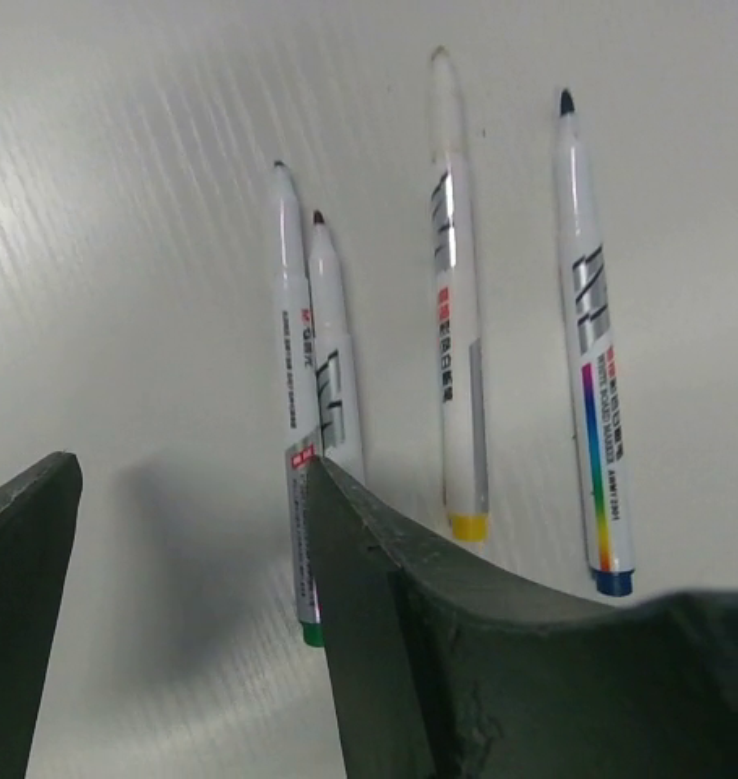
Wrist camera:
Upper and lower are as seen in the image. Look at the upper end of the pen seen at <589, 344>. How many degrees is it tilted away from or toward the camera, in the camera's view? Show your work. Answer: Ends: upper <562, 90>; lower <614, 596>
Axis, lower to upper (right, down, forward): [-0.11, -0.99, -0.06]
Result: 2 degrees toward
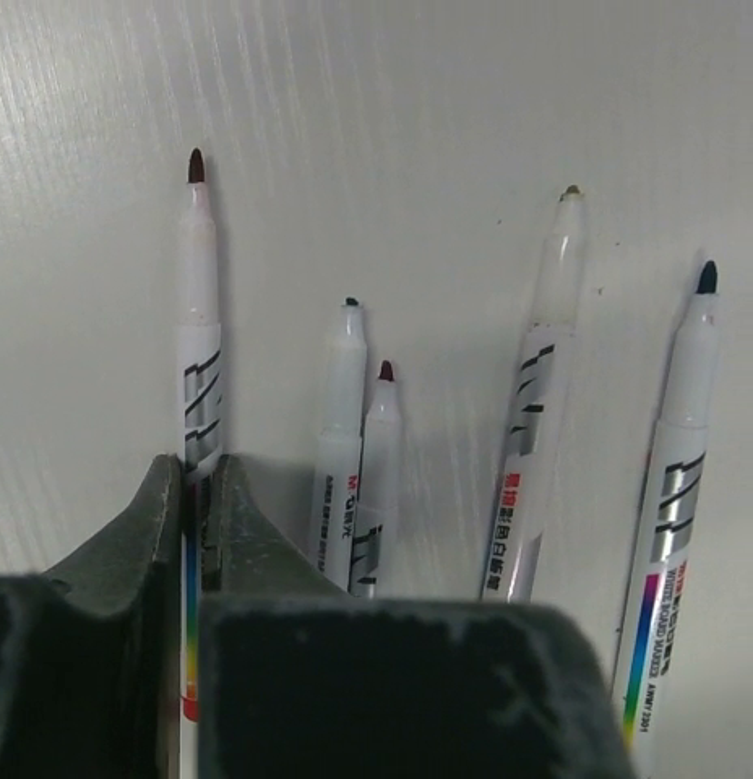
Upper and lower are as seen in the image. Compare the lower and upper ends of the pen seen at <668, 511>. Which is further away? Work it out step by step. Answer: Ends: upper <707, 262>; lower <628, 772>
Axis, lower to upper (right, down, forward): [0.05, -0.98, -0.19]
Result: lower
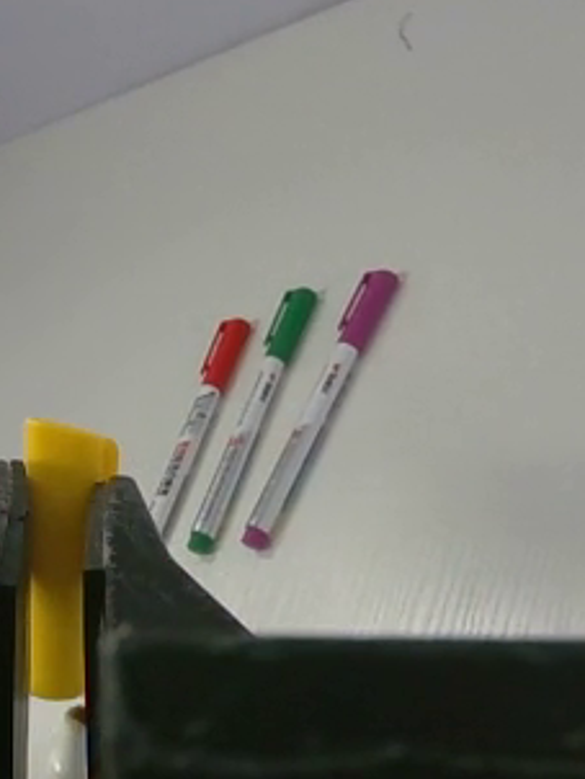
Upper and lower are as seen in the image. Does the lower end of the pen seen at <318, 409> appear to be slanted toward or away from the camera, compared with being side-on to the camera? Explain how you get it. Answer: Ends: lower <250, 546>; upper <385, 270>
Axis, upper to lower (right, down, forward): [-0.42, 0.85, -0.32]
Result: toward
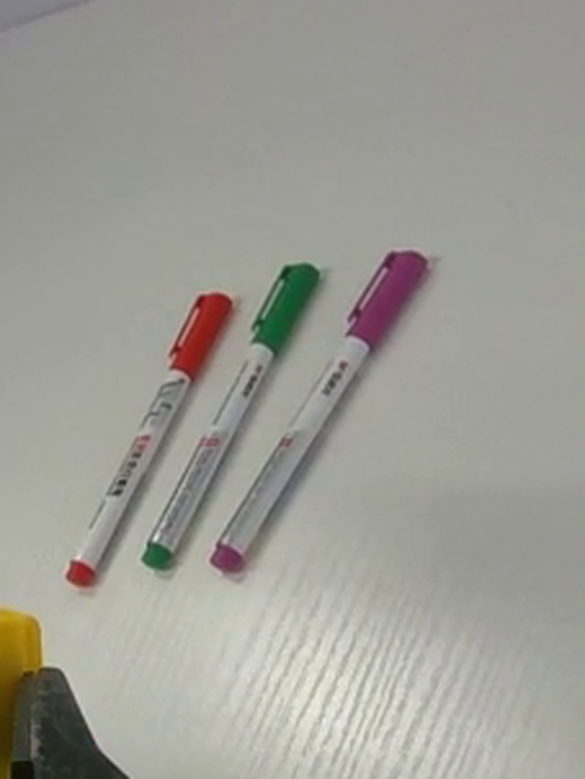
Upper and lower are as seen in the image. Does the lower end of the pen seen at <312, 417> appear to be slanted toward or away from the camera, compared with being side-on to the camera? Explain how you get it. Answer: Ends: lower <217, 568>; upper <415, 253>
Axis, upper to lower (right, down, forward): [-0.49, 0.79, -0.37]
Result: toward
